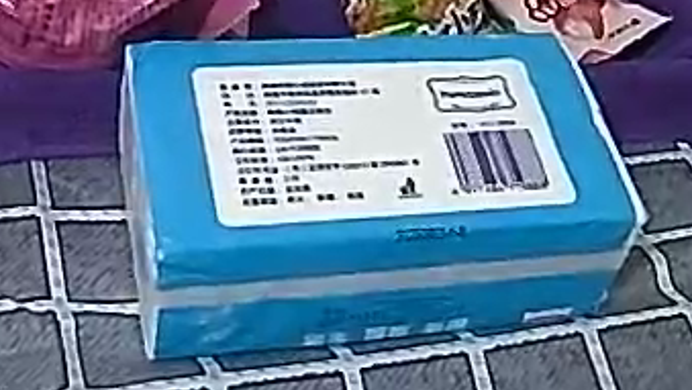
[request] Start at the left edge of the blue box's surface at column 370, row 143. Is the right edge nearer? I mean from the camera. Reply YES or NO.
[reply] NO
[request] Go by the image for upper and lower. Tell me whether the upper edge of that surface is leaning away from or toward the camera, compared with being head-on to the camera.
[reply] Away from the camera
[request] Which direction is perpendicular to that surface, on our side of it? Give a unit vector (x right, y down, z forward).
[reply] (0.17, -0.62, -0.77)
